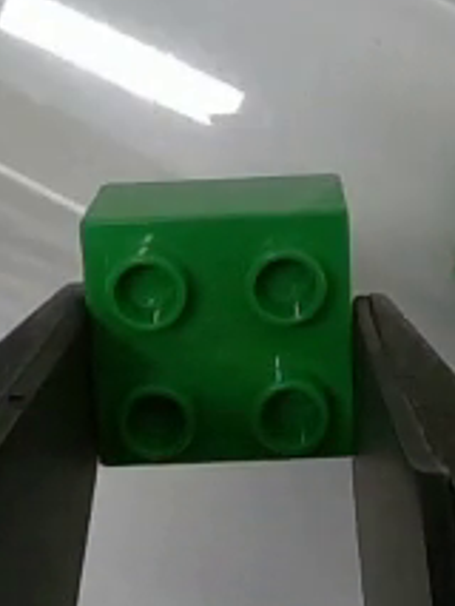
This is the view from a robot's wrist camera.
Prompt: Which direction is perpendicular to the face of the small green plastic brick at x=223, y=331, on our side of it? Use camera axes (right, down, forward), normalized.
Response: x=-0.06, y=0.27, z=-0.96

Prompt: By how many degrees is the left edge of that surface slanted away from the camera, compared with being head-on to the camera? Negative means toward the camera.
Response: 4

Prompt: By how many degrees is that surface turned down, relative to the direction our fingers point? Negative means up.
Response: -41

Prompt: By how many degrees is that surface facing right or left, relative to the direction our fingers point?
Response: 1° left

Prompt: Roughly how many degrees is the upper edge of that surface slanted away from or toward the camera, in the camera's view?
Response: 17° toward the camera

